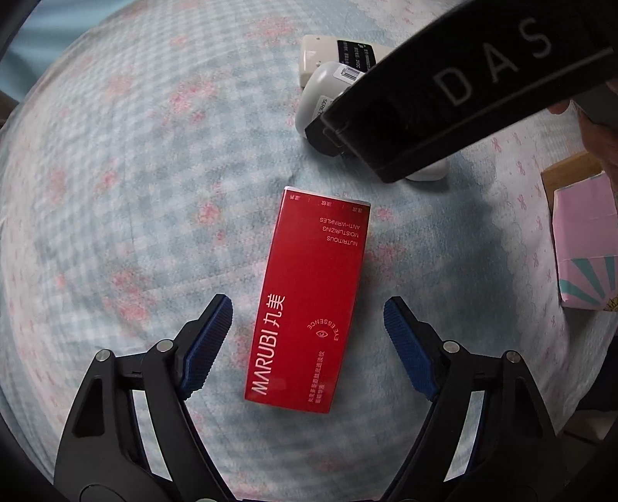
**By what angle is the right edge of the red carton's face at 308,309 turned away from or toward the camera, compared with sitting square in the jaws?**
Away by 1 degree.

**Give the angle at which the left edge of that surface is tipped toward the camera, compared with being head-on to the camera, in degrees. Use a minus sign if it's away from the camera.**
2

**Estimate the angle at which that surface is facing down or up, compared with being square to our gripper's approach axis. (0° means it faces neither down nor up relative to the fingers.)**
Up by 25 degrees.

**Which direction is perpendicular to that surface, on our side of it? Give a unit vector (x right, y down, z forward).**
x=0.04, y=-0.11, z=-0.99

